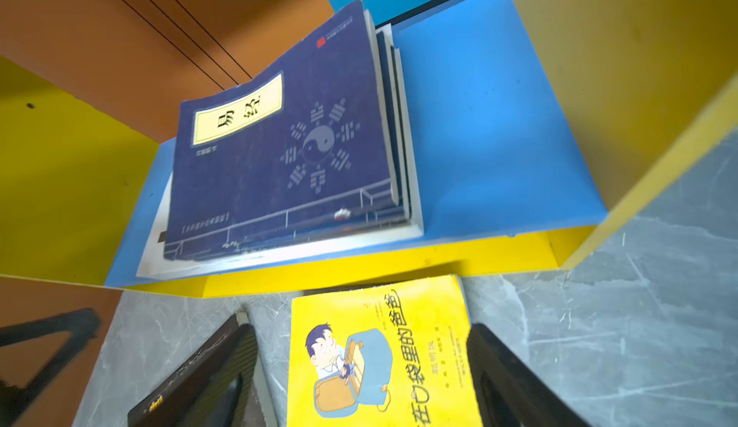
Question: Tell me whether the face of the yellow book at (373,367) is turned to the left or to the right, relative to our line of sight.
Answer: left

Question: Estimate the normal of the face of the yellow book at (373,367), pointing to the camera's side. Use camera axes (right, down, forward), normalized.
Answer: [-0.42, -0.30, -0.86]

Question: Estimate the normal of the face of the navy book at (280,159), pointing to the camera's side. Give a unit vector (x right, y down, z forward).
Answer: [-0.42, -0.22, -0.88]

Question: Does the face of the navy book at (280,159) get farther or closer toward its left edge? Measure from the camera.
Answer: farther

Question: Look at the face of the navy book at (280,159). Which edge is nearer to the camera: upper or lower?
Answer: lower

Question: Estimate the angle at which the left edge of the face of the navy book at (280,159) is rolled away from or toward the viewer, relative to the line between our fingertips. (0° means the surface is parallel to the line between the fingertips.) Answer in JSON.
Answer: {"direction": "away", "degrees": 27}

